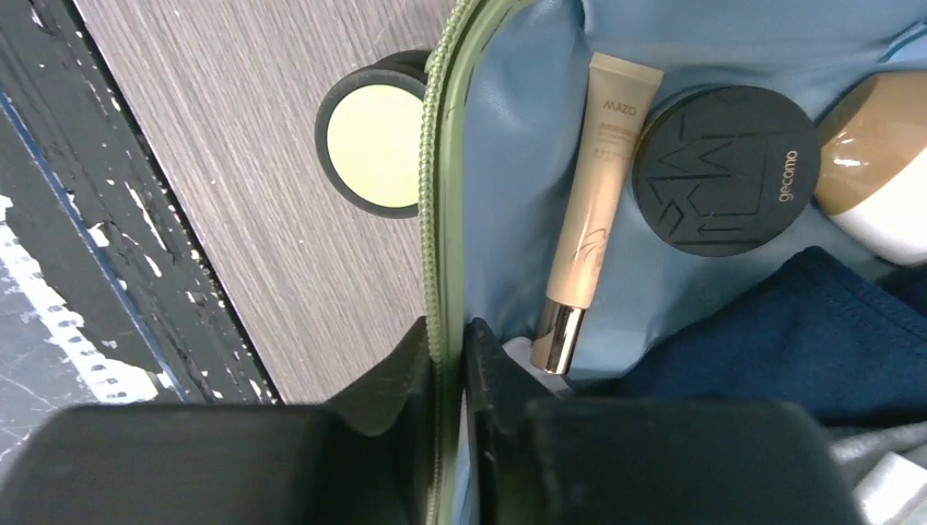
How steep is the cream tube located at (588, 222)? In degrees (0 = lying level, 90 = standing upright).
15 degrees.
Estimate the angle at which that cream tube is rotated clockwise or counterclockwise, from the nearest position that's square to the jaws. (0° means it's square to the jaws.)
CW by 16 degrees.
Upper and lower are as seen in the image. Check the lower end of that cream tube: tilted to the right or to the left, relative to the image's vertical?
Left.
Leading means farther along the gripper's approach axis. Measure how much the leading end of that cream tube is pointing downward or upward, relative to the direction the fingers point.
Up by 49 degrees.
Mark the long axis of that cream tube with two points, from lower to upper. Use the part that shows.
(550, 372) and (629, 57)
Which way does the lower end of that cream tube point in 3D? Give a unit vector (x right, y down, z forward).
[-0.21, 0.97, 0.14]
